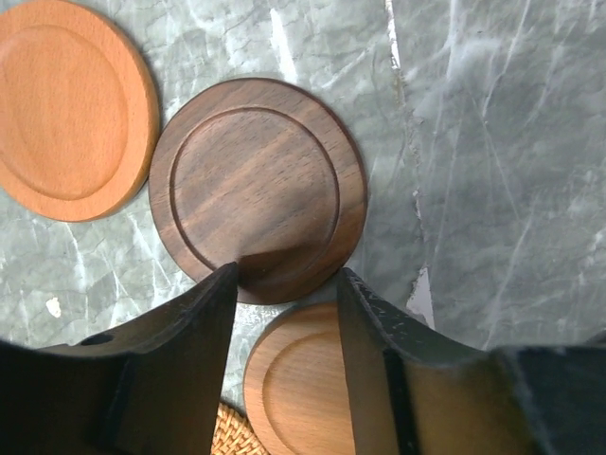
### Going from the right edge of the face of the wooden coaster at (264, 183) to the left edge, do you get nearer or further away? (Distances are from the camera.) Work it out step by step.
Normal (right, down, forward): (-0.17, 0.20, -0.96)
Result: further away

